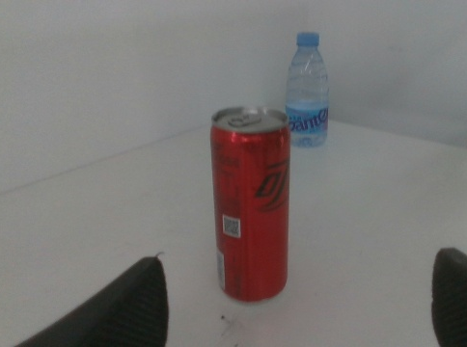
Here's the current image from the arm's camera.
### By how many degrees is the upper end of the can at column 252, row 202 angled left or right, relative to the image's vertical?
Left by 1 degree

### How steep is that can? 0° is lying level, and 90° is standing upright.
87 degrees

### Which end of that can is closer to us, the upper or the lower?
Upper

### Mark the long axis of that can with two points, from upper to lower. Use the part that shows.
column 251, row 107 and column 253, row 301

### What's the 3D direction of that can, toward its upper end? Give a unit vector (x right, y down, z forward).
(-0.03, -0.88, -0.47)

